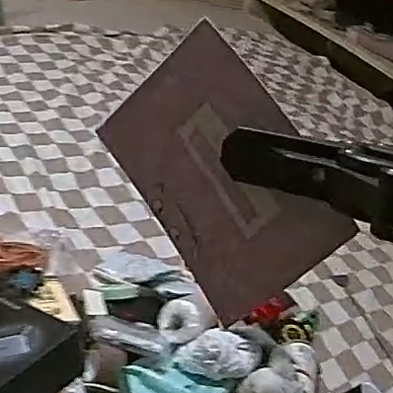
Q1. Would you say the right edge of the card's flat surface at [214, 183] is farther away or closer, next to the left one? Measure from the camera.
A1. Closer

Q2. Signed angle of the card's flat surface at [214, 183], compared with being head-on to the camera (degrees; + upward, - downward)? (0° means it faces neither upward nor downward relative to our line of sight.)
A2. -9

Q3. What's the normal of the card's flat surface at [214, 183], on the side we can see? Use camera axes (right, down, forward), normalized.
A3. (-0.30, 0.16, -0.94)

